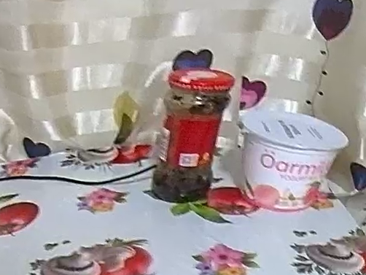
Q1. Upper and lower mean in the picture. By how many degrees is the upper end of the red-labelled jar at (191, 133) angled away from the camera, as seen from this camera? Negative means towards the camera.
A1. -21

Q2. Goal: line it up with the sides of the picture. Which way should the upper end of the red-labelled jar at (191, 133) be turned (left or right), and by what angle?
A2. turn it left by 10°

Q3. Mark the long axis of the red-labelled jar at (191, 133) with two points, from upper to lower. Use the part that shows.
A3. (205, 65) and (181, 201)

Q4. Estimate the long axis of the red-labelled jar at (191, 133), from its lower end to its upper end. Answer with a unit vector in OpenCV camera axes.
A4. [0.08, -0.93, -0.36]

